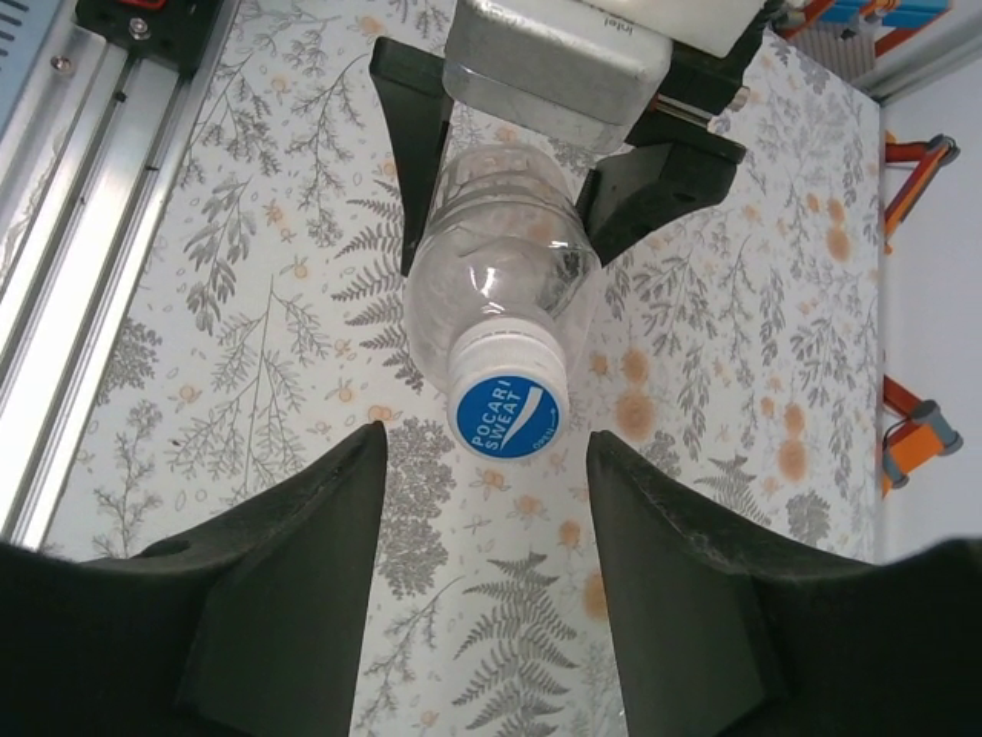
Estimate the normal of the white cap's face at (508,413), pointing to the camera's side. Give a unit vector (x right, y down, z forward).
(0.02, 0.53, -0.85)
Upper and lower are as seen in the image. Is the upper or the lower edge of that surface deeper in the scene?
The lower edge
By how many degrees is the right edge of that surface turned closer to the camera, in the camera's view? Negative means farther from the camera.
-3
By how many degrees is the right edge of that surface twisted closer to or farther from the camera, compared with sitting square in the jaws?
Farther from the camera by 2 degrees
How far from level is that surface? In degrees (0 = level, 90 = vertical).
48 degrees
